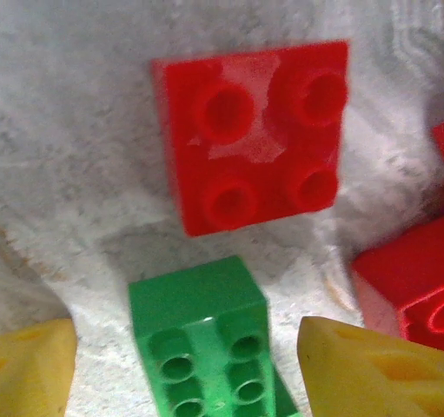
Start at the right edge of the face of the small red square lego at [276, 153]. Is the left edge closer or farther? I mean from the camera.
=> Closer.
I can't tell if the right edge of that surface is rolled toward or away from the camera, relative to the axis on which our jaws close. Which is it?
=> Away.
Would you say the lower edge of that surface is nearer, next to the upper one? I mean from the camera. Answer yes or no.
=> No.
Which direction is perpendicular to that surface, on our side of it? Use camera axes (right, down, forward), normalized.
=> (0.30, 0.37, -0.88)
